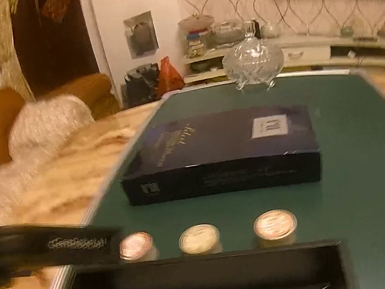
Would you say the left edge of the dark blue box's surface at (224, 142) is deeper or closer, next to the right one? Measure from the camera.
deeper
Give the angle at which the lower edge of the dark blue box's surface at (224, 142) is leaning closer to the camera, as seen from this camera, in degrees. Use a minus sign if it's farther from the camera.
61
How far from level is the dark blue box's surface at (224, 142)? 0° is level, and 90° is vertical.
2 degrees
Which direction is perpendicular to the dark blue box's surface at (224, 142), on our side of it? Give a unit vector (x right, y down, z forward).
(-0.27, -0.85, -0.45)
